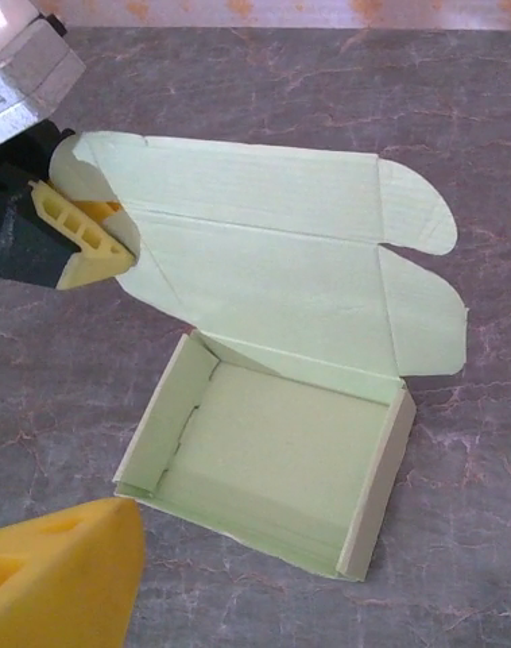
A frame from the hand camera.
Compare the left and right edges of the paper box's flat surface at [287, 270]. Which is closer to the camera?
The right edge
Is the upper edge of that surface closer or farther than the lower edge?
Closer
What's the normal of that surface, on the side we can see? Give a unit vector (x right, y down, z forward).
x=-0.45, y=0.76, z=-0.47
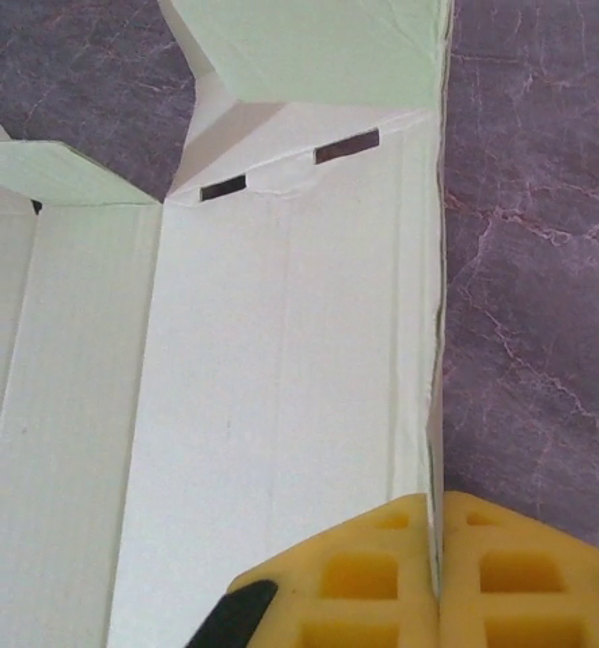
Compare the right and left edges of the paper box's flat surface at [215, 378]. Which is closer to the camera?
The right edge
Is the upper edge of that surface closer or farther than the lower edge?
Farther
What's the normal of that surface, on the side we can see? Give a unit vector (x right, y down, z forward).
x=-0.24, y=-0.25, z=-0.94
